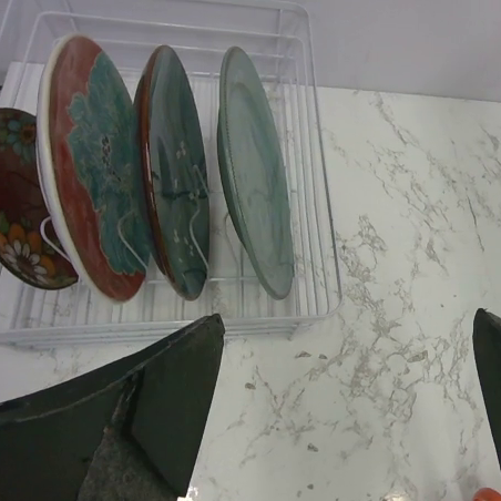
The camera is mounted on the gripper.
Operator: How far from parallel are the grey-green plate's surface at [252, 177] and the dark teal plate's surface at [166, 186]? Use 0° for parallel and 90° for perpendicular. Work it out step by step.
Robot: Normal (right, down, forward): [0.95, -0.16, -0.25]
Other normal: [0.99, -0.10, -0.07]
Result: 11 degrees
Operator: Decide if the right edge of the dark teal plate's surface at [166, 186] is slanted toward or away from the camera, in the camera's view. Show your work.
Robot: Normal (right, down, forward): [0.99, -0.10, -0.07]
Result: away
